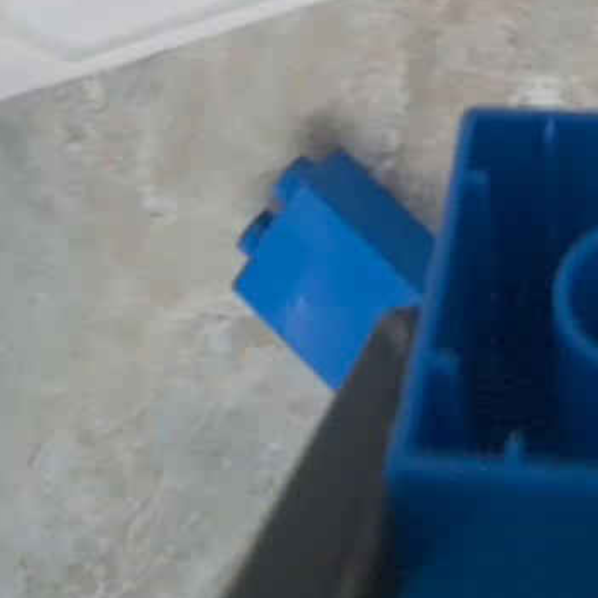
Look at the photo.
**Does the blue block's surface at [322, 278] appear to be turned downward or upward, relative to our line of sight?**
downward

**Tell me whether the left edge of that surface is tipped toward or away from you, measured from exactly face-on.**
away from me

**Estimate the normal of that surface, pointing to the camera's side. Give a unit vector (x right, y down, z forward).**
[-0.50, 0.46, -0.74]

